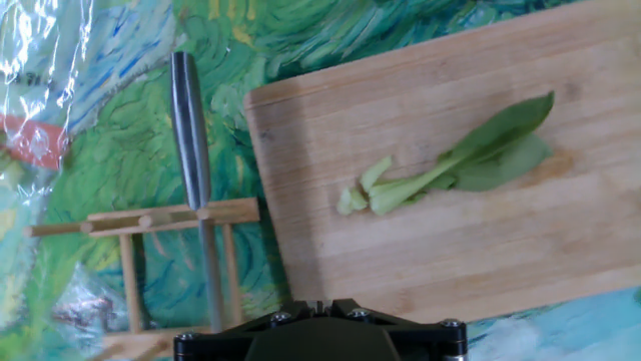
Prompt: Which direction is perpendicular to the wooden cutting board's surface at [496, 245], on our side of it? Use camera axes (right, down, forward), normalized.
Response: (-0.12, -0.01, -0.99)

